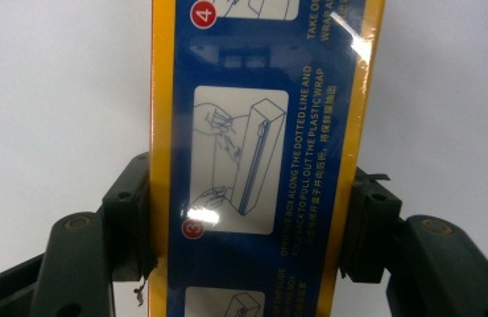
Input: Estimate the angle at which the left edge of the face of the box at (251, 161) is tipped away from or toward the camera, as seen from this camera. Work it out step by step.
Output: Normal (right, down, forward): x=0.07, y=0.21, z=-0.97
Result: 5 degrees toward the camera
